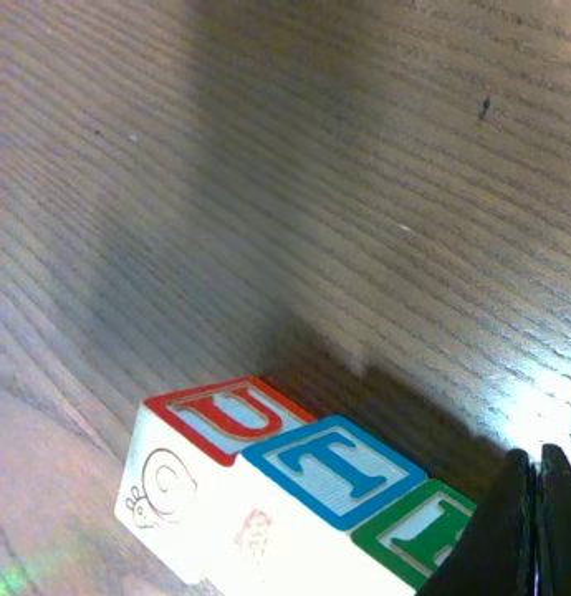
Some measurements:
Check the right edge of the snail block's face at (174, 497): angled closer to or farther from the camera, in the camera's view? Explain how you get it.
Normal (right, down, forward): x=-0.72, y=-0.01, z=-0.70
Result: closer
